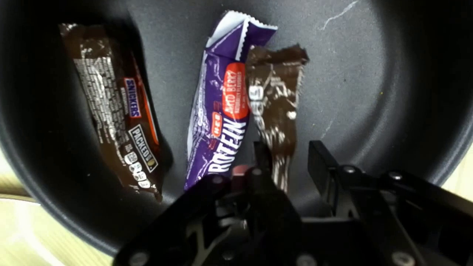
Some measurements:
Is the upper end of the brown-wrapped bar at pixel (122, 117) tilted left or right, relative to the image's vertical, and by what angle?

17° left

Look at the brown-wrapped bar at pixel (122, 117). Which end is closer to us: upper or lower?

Upper

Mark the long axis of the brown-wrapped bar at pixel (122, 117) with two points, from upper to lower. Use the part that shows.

(92, 19) and (148, 205)

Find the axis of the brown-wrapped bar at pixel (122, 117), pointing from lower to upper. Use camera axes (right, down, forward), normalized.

(-0.08, -0.89, -0.45)

